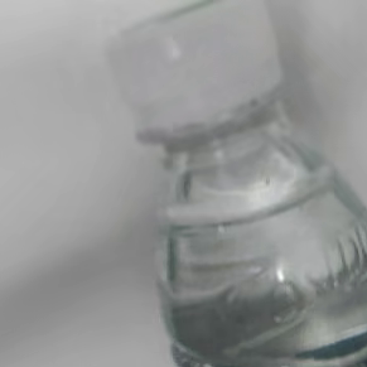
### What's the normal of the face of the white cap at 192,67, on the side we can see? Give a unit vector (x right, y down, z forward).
[-0.14, 0.38, -0.91]

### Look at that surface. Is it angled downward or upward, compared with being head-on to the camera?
Downward.

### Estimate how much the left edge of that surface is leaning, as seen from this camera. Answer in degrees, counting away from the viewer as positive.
8

